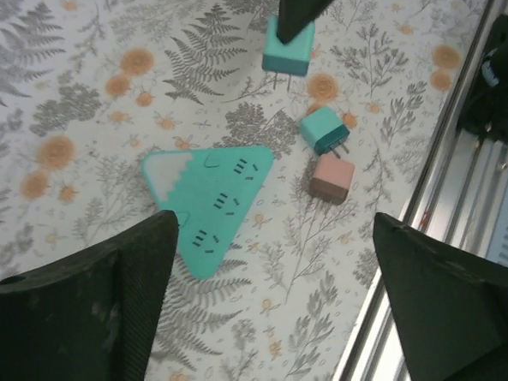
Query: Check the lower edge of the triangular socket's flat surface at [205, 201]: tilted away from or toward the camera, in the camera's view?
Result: Toward the camera.
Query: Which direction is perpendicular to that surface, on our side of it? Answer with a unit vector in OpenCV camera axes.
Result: [0.18, -0.18, -0.97]
